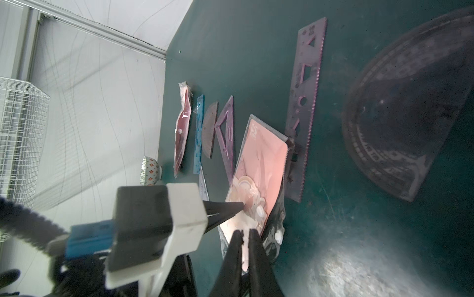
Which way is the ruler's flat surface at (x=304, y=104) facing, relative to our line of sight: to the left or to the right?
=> to the left
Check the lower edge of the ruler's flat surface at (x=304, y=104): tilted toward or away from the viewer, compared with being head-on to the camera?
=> toward the viewer
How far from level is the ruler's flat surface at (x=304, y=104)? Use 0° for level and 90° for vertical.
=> 0 deg
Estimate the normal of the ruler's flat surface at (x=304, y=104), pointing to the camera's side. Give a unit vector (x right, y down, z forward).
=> [-0.80, -0.10, -0.59]
